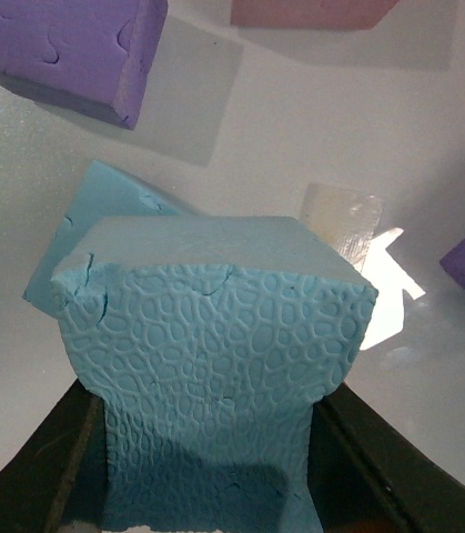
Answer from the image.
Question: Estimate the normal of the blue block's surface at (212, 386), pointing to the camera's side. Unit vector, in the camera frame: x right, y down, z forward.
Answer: x=0.12, y=0.26, z=-0.96

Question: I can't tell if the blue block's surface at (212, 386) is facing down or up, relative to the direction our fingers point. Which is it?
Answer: Up.

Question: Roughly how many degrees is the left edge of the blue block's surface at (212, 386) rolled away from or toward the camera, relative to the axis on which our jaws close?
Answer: Away from the camera by 3°.

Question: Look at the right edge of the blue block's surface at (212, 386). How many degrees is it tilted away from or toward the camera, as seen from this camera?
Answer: Away from the camera by 4°.

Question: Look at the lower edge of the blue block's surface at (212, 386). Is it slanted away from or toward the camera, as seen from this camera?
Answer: Away from the camera.

